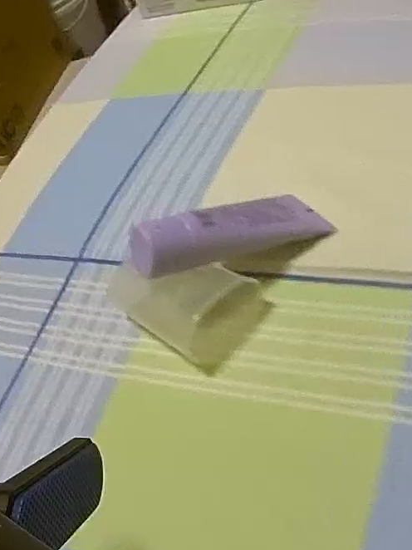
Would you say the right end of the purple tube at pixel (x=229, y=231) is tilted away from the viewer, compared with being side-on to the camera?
Yes
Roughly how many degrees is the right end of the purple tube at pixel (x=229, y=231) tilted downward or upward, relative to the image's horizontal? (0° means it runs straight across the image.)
Upward by 13 degrees
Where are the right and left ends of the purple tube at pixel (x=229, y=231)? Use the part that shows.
(x=331, y=209) and (x=128, y=255)
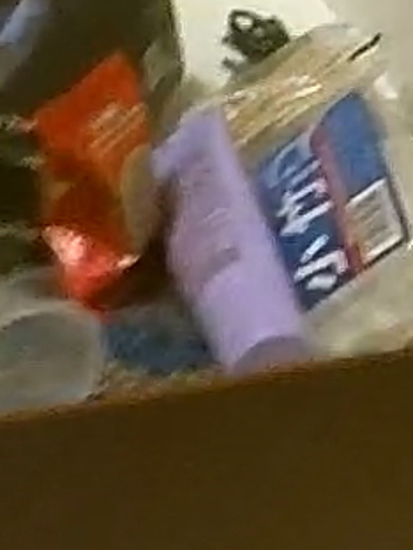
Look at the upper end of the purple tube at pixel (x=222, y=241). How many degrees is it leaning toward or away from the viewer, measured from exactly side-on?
Away from the viewer by 49 degrees
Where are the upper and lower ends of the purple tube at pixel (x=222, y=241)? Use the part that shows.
(x=181, y=112) and (x=258, y=372)
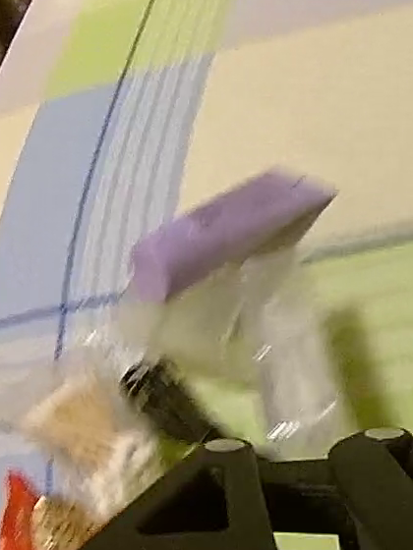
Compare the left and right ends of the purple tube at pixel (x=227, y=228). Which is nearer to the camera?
The left end
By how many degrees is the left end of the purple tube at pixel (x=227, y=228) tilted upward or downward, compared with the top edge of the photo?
Downward by 27 degrees
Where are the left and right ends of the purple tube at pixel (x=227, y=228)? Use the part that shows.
(x=127, y=281) and (x=330, y=178)
